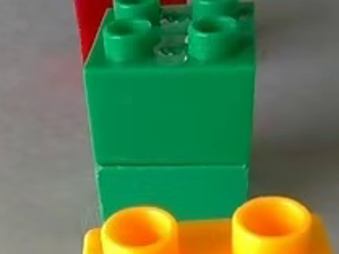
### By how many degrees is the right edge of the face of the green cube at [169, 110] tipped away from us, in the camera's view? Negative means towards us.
1

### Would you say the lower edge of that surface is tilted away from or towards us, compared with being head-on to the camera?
Away

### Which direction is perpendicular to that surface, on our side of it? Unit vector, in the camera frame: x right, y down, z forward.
[0.01, 0.38, -0.93]

